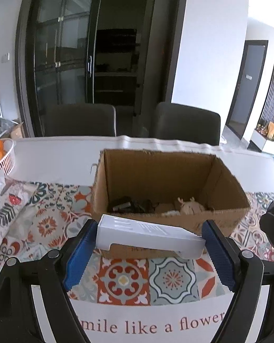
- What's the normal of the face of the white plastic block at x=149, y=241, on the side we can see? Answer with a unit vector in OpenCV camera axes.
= x=0.01, y=0.15, z=-0.99
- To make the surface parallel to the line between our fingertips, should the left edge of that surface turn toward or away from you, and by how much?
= turn it 4° away from me
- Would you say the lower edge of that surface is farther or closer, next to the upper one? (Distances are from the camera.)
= farther
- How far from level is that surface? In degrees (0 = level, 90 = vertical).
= 60°
